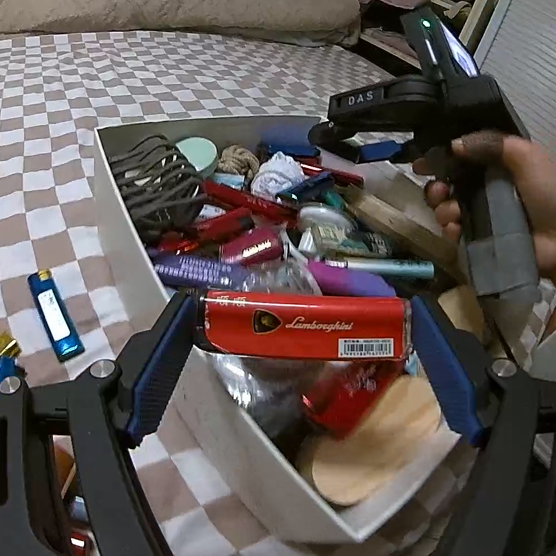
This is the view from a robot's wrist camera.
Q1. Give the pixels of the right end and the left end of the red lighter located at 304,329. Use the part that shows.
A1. 410,331 and 198,319

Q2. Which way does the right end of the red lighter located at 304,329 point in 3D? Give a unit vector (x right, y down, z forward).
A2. (0.99, 0.07, -0.10)

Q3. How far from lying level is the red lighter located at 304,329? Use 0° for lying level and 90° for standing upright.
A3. 17 deg

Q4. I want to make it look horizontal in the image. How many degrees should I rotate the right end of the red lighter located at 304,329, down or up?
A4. turn it 3 deg up

